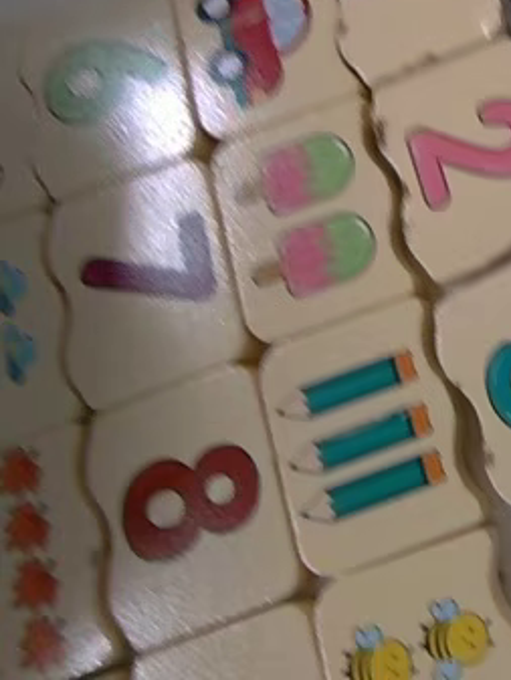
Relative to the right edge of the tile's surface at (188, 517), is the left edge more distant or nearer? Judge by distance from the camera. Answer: more distant
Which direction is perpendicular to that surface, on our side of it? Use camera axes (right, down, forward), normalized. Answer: (-0.48, -0.06, -0.88)
